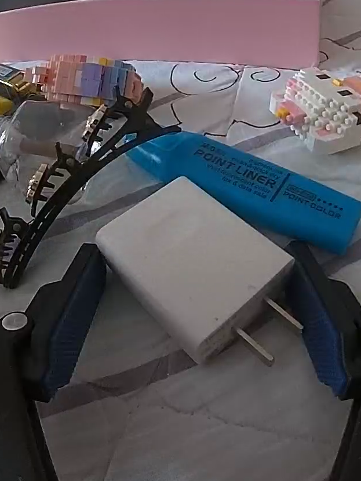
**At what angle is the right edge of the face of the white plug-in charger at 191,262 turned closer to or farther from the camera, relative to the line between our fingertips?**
closer to the camera by 4°

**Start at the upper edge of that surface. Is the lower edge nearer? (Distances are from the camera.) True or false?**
true

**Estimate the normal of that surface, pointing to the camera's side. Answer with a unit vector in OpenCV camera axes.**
(-0.09, -0.57, -0.82)

